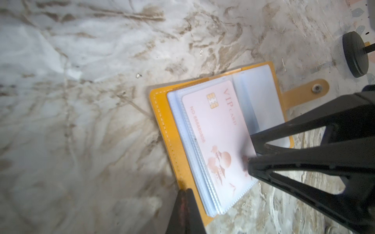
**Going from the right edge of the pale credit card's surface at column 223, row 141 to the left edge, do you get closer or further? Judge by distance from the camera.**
closer

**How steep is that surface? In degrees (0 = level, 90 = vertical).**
1°

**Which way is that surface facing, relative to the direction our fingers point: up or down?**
up

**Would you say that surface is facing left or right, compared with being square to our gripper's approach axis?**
right

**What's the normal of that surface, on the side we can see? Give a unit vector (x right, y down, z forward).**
(0.45, -0.15, -0.88)

